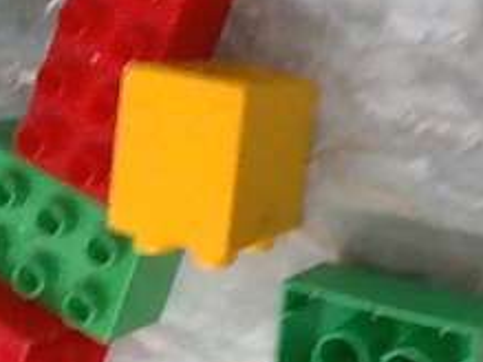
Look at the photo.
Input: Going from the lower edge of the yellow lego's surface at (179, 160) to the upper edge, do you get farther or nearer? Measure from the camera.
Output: nearer
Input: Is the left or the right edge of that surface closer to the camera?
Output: the right edge
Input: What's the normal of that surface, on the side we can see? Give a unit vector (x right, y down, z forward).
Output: x=-0.55, y=0.14, z=-0.83
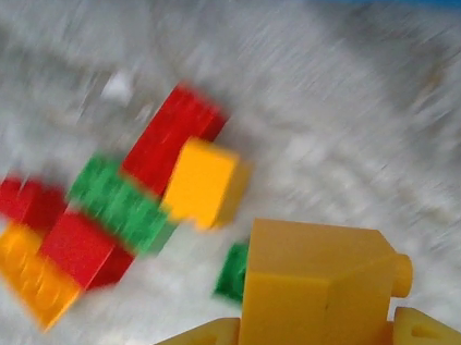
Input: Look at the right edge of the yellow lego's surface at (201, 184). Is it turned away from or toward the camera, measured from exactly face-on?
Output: toward
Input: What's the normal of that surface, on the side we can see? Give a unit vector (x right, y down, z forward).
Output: x=-0.32, y=-0.11, z=-0.94
